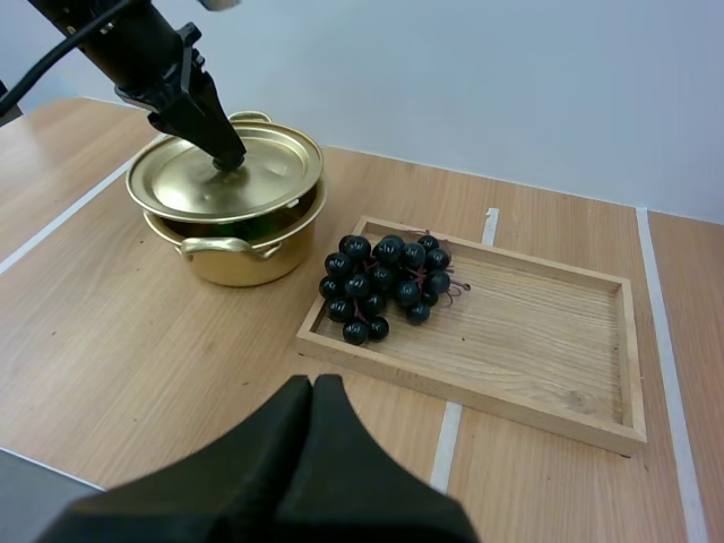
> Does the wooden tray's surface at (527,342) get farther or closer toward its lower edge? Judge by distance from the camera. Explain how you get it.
Normal (right, down, forward): [0.01, -0.68, -0.73]
Result: Closer
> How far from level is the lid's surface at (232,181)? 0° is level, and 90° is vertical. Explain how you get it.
Normal (right, down, forward): [0.04, -0.69, -0.72]
Up: [0.01, -0.68, -0.73]
Result: 2°
